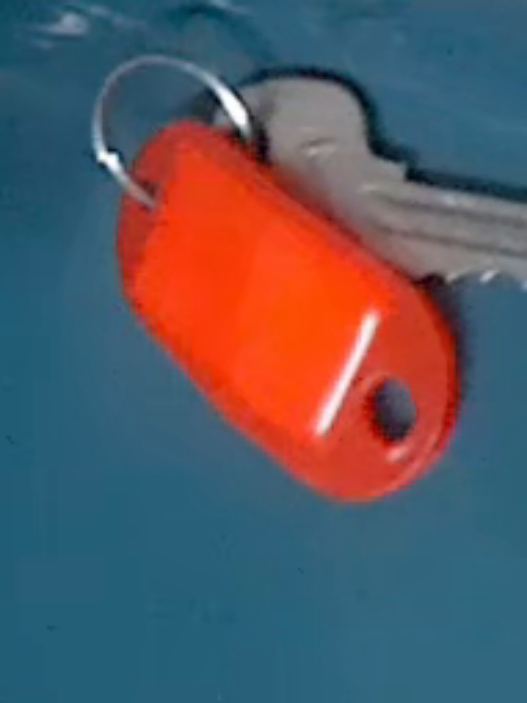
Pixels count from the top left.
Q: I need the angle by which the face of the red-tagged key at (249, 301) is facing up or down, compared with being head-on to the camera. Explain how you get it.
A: Normal (right, down, forward): (-0.67, 0.01, -0.74)
Result: 1° up
